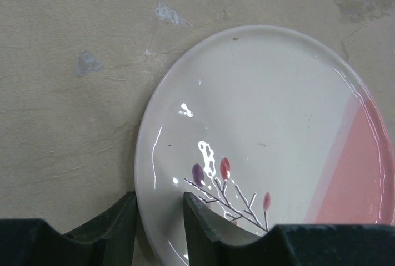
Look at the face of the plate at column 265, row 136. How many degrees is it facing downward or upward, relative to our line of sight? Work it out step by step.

Normal (right, down, forward): (0.36, -0.07, -0.93)
Result: 4 deg upward.

